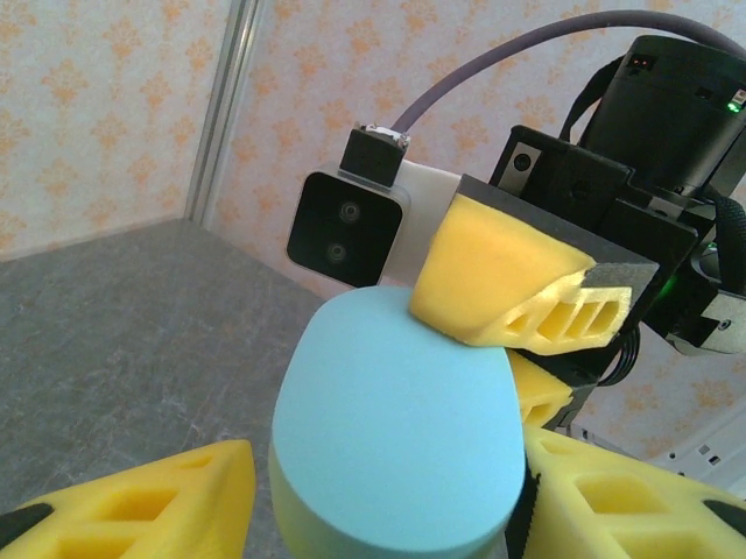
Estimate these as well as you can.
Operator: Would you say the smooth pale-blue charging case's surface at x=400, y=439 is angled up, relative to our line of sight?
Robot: Yes.
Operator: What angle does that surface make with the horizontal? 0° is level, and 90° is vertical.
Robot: 16°.
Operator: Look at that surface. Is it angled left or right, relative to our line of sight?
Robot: Right.
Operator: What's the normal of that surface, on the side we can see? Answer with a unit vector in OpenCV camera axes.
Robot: (0.15, -0.80, -0.58)
